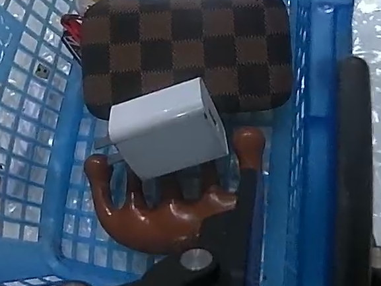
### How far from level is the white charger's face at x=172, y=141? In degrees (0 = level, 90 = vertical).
62°

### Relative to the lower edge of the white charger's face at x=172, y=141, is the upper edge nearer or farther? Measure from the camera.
nearer

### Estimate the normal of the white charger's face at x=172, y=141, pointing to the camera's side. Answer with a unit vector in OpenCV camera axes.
x=0.06, y=0.69, z=-0.73

